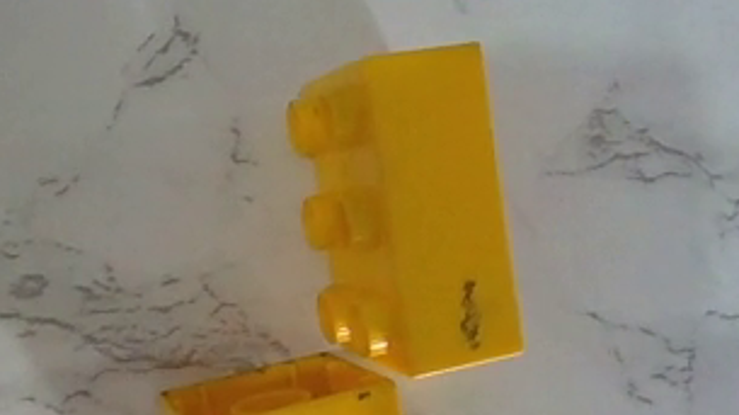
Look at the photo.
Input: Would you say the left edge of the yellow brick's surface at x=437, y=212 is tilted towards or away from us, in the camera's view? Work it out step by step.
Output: Normal (right, down, forward): [0.35, -0.01, -0.94]
Result: Towards
